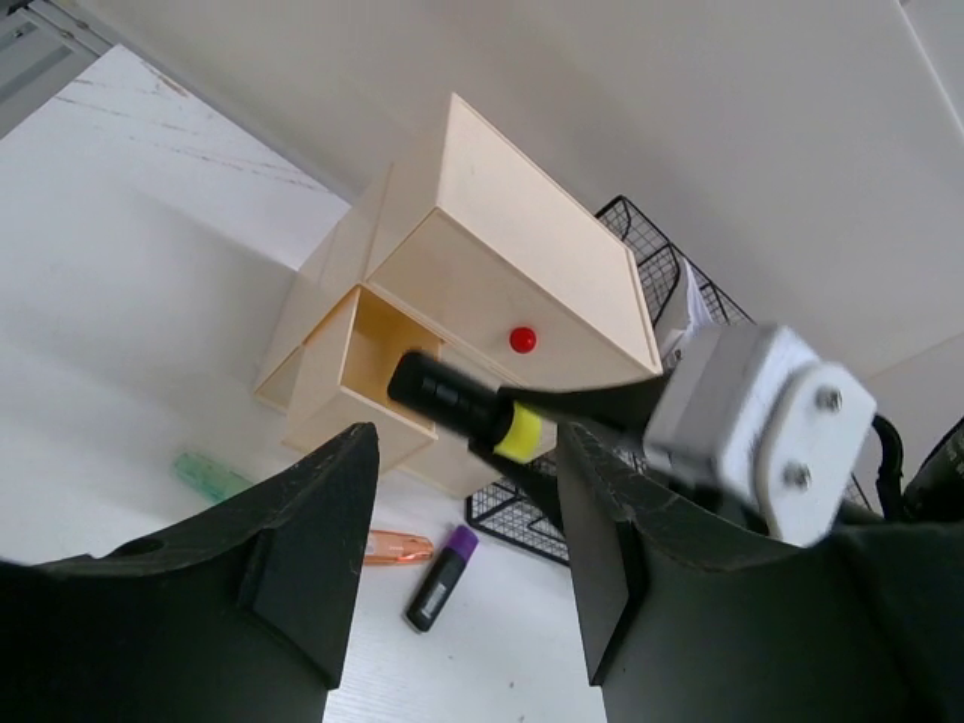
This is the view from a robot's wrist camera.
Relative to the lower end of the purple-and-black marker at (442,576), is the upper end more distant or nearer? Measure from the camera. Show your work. Ends: upper (470,529); lower (413,626)
Axis, lower to upper (right, down, forward): x=0.38, y=-0.45, z=0.80
Result: more distant
